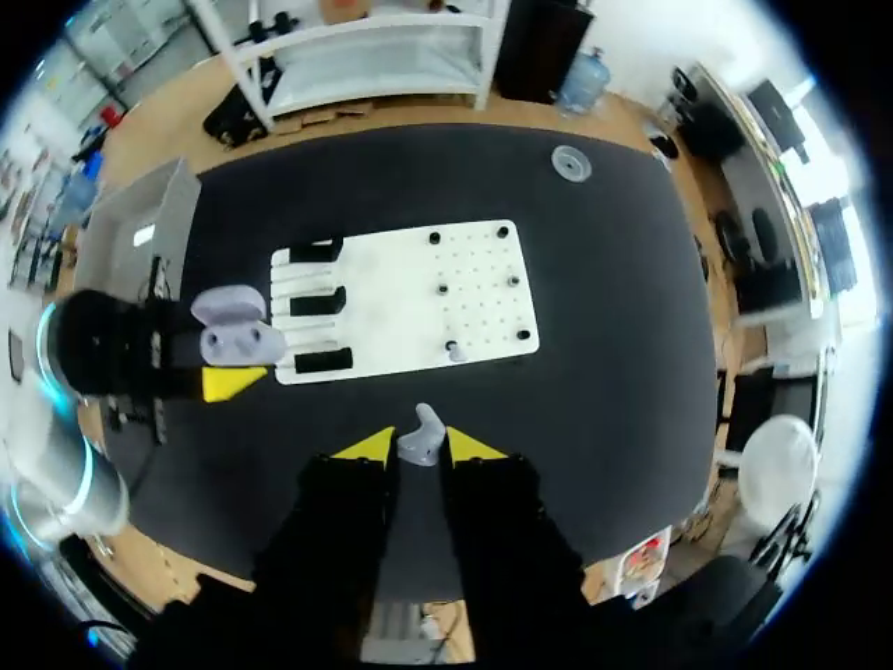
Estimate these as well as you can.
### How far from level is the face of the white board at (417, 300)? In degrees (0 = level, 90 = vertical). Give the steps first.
Normal (right, down, forward): (0.08, -0.10, -0.99)
Up: (0.08, -0.10, -0.99)
Result: 0 degrees

